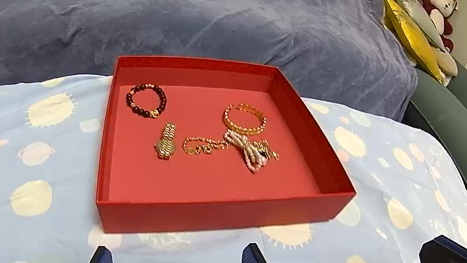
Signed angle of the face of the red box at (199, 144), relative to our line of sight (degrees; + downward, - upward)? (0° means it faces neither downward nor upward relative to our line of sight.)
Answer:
-45
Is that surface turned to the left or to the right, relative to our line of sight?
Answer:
right
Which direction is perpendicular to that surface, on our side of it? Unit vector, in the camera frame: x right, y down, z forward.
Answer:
x=0.25, y=-0.73, z=-0.63
